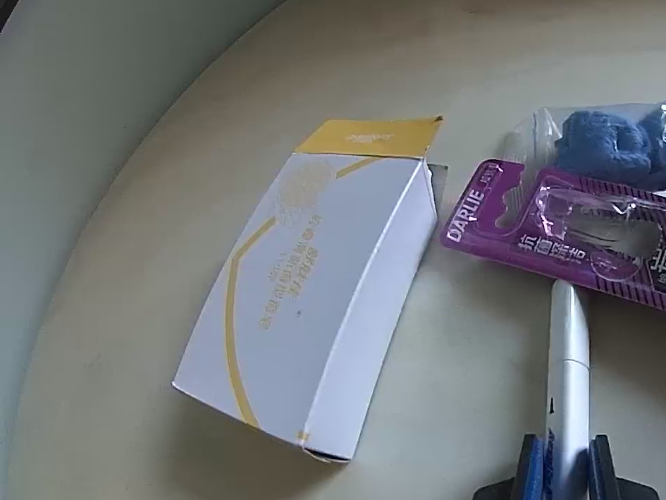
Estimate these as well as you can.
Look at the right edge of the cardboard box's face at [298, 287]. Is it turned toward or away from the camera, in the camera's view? toward
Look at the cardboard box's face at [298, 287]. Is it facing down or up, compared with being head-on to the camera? up
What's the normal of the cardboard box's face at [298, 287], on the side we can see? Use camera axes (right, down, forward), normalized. x=-0.40, y=-0.55, z=-0.74
